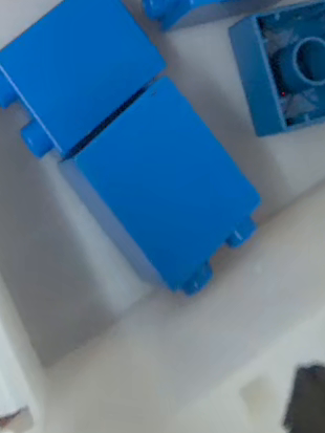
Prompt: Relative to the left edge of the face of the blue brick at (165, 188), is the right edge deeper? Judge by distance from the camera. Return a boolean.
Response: True

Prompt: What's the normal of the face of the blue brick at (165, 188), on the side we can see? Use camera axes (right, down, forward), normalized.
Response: [0.28, 0.01, -0.96]

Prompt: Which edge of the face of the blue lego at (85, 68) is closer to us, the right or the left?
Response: The left edge

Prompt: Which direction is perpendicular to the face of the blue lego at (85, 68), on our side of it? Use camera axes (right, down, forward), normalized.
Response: [0.27, 0.01, -0.96]

